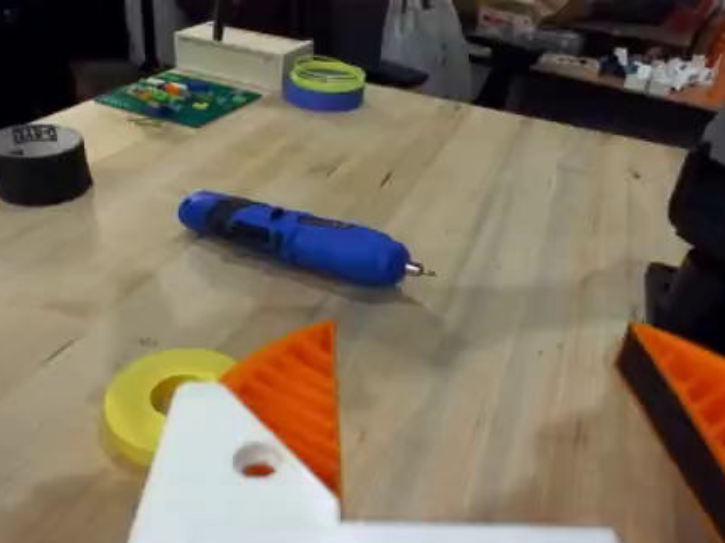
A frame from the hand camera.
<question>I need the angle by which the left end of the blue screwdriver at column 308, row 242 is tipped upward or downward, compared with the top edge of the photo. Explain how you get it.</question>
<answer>Ends: left column 180, row 205; right column 433, row 277
Result: Up by 16°</answer>
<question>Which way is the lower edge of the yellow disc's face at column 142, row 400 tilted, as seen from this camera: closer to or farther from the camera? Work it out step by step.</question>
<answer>Normal (right, down, forward): [0.11, -0.84, -0.53]
Result: Closer</answer>
